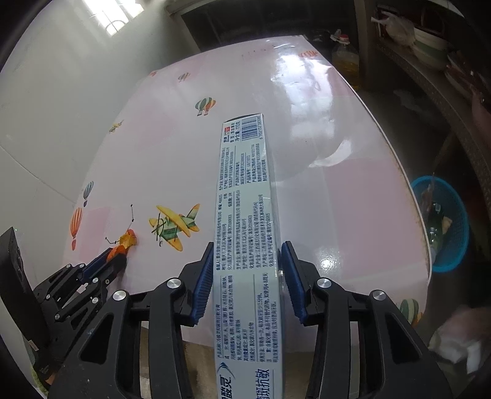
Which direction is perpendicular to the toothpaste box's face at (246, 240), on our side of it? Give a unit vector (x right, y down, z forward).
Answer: (-0.27, -0.48, -0.83)
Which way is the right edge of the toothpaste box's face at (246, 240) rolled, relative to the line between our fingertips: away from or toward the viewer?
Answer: toward the viewer
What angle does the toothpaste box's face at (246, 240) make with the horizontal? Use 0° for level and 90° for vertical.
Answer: 4 deg
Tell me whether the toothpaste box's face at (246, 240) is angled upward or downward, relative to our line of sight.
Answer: upward
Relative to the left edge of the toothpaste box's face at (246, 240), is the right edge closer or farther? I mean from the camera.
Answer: closer
